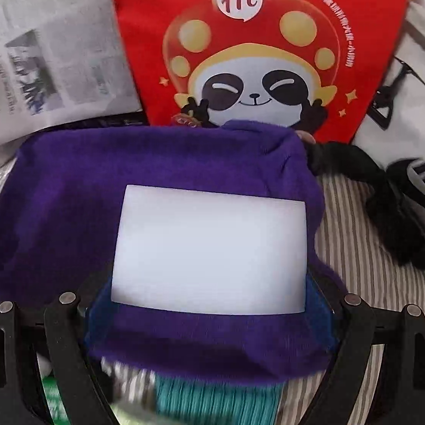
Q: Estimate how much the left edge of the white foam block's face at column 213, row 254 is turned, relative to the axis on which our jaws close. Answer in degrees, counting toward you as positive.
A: 1
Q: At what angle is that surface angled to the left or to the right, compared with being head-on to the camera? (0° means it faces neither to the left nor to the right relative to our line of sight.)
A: right by 2°
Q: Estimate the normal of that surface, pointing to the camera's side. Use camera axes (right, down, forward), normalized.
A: [0.02, -0.28, -0.96]
